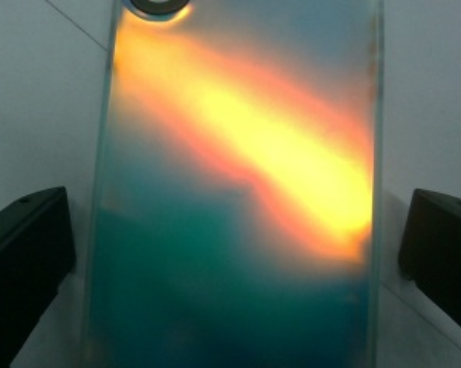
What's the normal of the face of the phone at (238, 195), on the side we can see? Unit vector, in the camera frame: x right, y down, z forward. (0.07, -0.10, -0.99)
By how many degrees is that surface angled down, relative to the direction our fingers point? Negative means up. -24
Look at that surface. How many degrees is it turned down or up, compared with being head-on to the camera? 4 degrees up
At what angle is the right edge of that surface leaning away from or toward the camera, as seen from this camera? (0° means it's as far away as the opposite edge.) 6 degrees away from the camera
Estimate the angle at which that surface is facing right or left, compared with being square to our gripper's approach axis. 1 degree left
